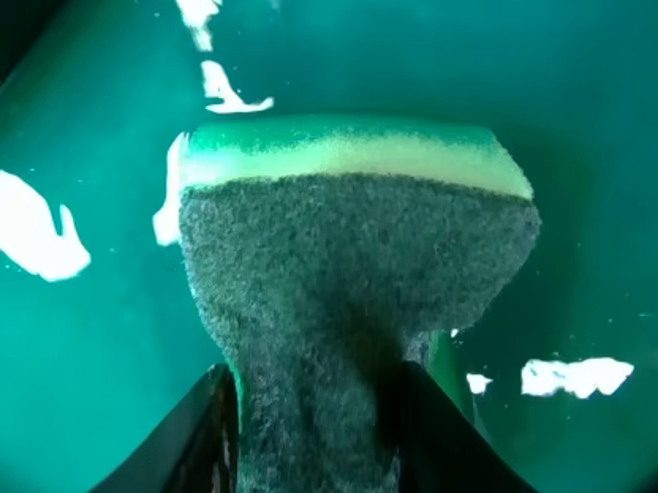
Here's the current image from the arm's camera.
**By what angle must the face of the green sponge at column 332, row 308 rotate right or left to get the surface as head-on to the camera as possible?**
turn it left by 4°

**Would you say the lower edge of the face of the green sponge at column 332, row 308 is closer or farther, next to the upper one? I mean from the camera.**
farther

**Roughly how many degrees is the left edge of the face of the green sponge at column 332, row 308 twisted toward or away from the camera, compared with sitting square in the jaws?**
toward by 2°

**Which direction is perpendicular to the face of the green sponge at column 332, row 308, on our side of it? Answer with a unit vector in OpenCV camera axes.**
[0.05, 0.35, -0.93]

